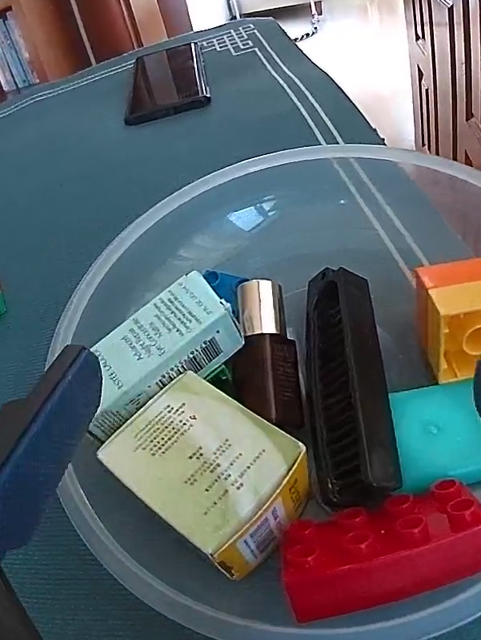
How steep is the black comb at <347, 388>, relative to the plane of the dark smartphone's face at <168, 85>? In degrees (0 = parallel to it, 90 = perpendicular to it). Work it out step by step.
Ends: lower <361, 507>; upper <331, 267>
Axis, upper to lower (right, down, forward): [-0.03, 0.77, -0.63]
Other normal: [-0.23, -0.60, -0.77]
Result: 2°

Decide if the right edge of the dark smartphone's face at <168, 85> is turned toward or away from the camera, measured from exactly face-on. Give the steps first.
Normal (right, down, forward): [-0.23, -0.60, -0.77]
Result: Toward

